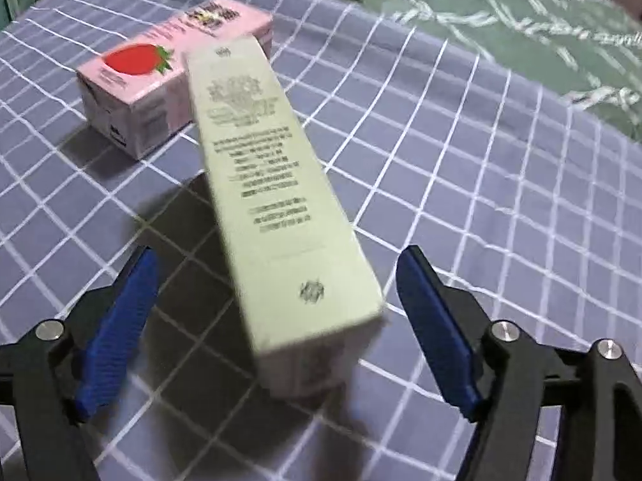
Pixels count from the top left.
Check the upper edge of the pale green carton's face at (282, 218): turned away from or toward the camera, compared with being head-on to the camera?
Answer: Away
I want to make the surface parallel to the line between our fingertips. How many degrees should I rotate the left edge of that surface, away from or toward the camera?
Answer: Turn it toward the camera by 2°
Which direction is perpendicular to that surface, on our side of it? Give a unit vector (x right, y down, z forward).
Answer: [0.07, -0.51, -0.86]
